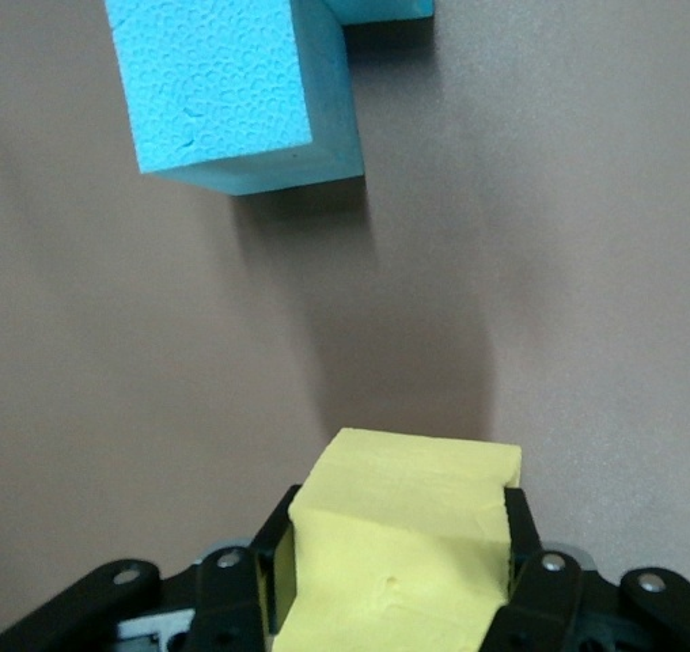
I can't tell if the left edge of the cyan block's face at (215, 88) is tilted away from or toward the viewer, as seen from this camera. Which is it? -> Away
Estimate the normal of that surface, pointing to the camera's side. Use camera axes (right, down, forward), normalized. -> (-0.31, 0.13, -0.94)
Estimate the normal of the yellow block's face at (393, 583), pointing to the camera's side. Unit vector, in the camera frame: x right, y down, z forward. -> (-0.34, 0.01, -0.94)
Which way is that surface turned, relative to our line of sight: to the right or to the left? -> Left
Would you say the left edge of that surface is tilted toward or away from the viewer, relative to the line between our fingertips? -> Away
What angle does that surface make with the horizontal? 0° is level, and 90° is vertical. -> 7°
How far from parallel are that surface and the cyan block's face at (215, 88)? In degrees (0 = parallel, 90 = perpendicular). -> 8°
